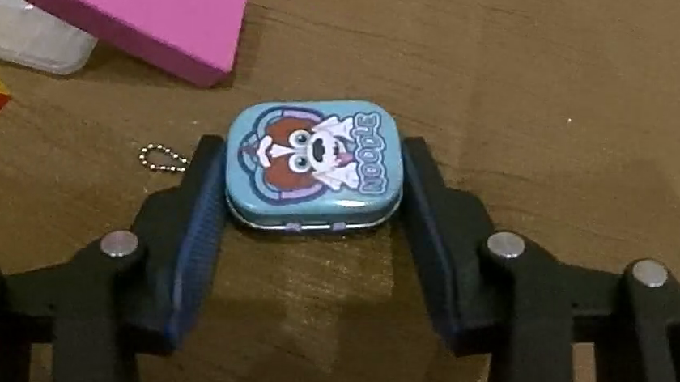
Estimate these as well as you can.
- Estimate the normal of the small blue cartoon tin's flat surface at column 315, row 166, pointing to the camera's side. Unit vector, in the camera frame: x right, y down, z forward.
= (0.04, -0.29, -0.96)
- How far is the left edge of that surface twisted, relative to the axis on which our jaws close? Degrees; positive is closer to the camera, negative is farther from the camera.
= 0
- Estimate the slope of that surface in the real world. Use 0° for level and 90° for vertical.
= 3 deg
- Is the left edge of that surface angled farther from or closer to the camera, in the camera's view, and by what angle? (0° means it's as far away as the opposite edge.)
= 0 deg
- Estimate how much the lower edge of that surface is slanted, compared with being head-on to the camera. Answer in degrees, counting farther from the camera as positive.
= -20
